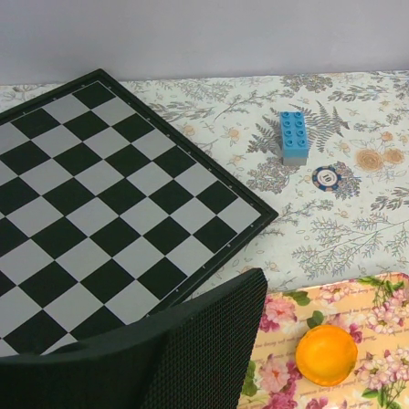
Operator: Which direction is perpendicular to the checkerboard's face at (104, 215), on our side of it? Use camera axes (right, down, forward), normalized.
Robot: (-0.13, -0.50, -0.85)
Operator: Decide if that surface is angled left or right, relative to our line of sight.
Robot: left
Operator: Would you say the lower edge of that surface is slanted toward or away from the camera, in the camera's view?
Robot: toward
